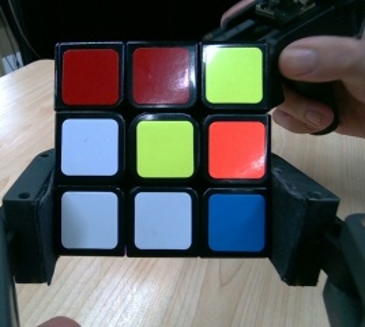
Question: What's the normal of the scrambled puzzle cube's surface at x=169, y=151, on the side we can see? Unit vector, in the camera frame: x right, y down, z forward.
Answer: x=0.18, y=0.01, z=-0.98

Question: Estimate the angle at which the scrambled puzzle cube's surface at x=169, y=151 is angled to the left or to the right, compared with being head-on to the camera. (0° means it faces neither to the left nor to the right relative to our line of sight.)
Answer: to the right by 8 degrees

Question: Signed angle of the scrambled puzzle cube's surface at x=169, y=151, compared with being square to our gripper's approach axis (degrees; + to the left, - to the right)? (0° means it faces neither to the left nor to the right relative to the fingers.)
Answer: 1

